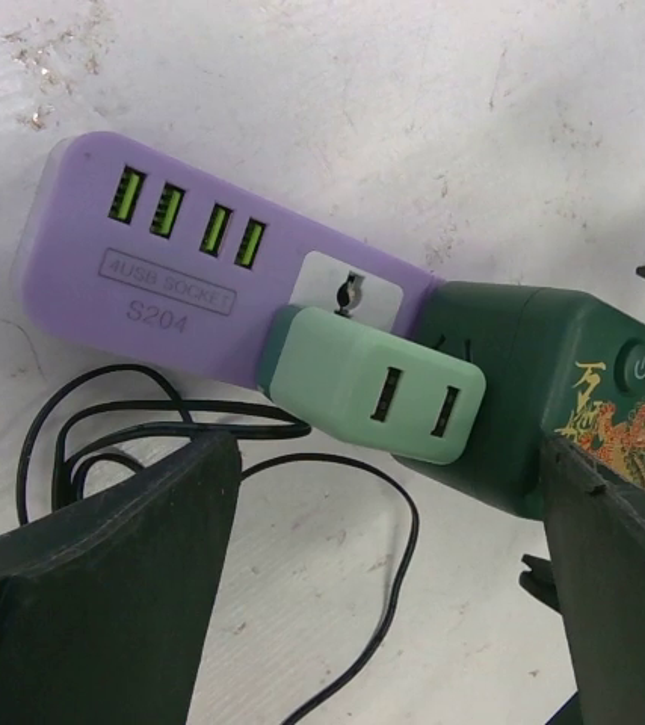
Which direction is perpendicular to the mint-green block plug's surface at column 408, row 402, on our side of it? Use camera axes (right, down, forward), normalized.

[0.41, 0.20, -0.89]

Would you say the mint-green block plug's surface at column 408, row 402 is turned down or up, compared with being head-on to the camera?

down

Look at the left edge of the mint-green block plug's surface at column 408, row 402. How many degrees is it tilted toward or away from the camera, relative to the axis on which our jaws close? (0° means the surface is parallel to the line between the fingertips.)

toward by 32 degrees

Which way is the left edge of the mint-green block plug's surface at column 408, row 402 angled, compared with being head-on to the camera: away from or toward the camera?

toward

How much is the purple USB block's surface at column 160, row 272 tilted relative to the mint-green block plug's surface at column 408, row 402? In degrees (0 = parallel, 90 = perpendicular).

2 degrees

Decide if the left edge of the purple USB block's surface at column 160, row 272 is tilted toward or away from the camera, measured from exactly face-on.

toward

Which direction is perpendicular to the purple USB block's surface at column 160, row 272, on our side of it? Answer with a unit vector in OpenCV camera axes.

[0.44, 0.19, -0.88]

